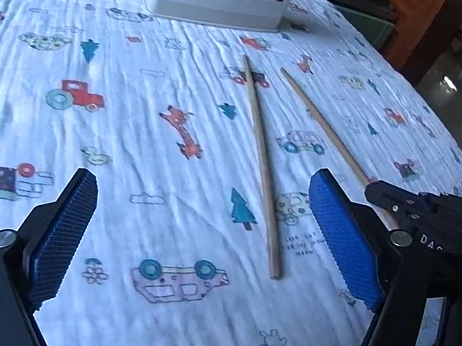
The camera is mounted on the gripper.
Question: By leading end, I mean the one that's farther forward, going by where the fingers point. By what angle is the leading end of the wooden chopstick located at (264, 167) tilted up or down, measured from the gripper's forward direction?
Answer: 25° up.

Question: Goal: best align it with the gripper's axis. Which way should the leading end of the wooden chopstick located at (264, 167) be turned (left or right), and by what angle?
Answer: Turn it 1° left.

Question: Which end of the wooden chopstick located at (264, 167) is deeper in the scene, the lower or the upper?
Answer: Upper.

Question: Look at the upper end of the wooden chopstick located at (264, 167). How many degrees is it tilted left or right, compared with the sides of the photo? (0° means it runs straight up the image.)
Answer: 8° left.

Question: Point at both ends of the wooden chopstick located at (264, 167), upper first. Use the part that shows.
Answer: (246, 54) and (277, 279)

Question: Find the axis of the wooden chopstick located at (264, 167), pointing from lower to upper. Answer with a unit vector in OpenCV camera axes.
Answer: (-0.05, -0.82, 0.57)

